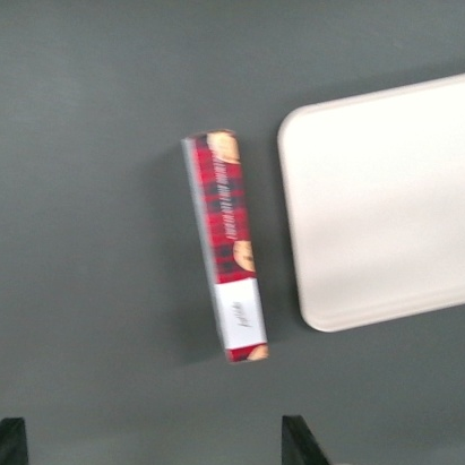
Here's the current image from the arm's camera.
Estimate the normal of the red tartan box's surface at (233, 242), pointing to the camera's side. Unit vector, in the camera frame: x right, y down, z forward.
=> (0.18, 0.15, -0.97)
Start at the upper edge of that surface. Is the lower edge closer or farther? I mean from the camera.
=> Farther
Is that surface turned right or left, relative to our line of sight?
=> Right
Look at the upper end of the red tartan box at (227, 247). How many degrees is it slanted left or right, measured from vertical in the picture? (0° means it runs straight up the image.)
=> Left by 10°
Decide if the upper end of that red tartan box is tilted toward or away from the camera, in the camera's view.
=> Toward
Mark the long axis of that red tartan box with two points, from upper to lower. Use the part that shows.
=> (206, 132) and (248, 360)
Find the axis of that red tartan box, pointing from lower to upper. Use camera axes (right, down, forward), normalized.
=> (-0.18, -0.97, -0.19)
